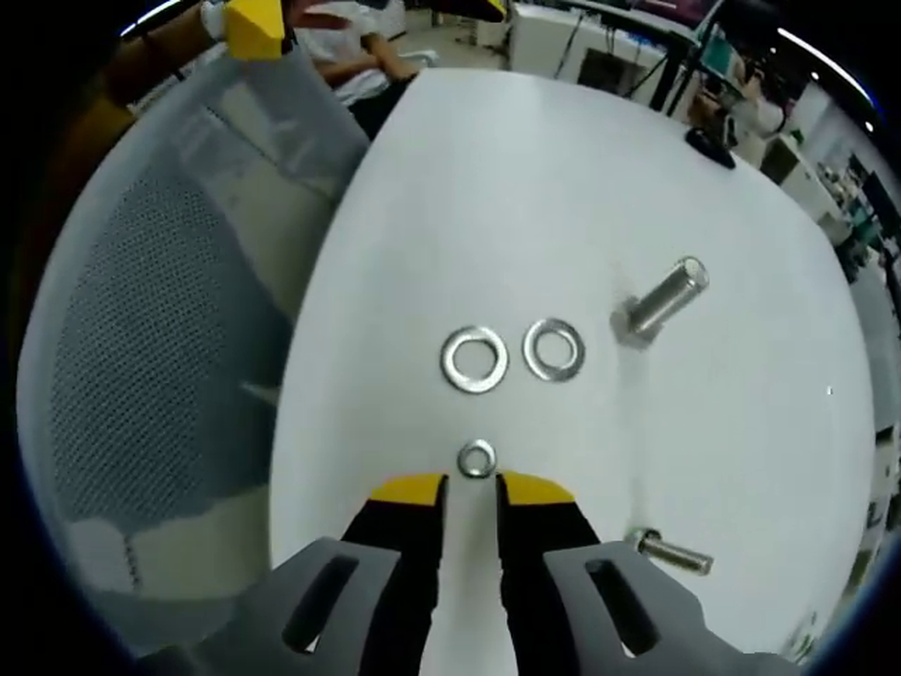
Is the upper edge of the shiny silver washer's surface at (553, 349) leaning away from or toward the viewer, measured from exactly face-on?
Away
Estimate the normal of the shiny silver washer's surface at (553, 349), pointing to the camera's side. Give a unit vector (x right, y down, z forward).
(-0.02, -0.37, -0.93)
